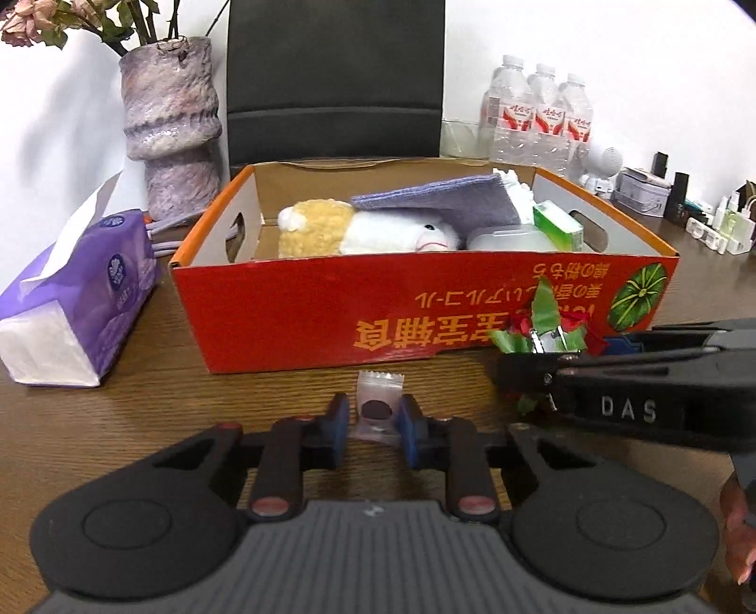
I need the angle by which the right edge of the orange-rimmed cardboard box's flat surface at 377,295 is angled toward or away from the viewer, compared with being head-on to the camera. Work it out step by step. Normal (right, down, forward): x=0.15, y=0.62, z=-0.77
Result: 10 degrees away
